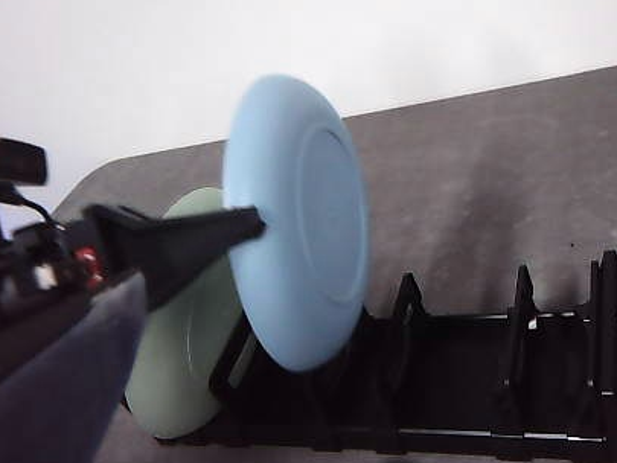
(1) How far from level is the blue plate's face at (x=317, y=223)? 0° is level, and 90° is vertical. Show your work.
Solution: Normal (right, down, forward): x=0.89, y=-0.08, z=-0.45
Up: x=-0.42, y=-0.71, z=-0.57
Result: 87 deg
